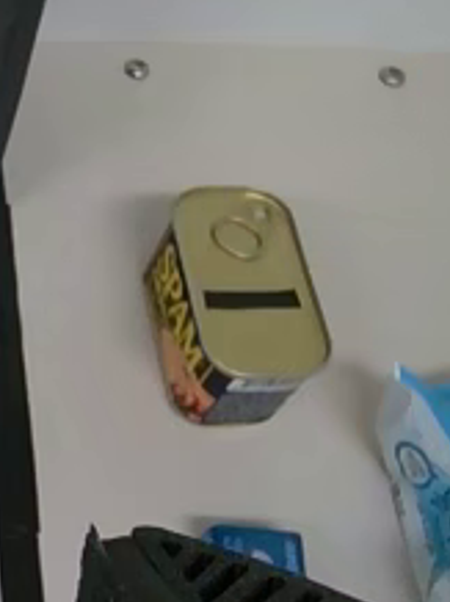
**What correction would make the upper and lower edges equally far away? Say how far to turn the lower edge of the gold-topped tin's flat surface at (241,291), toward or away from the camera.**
Turn it away from the camera by 38°

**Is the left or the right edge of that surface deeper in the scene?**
Right

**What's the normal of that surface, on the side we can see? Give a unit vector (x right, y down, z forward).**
x=0.33, y=-0.58, z=-0.75

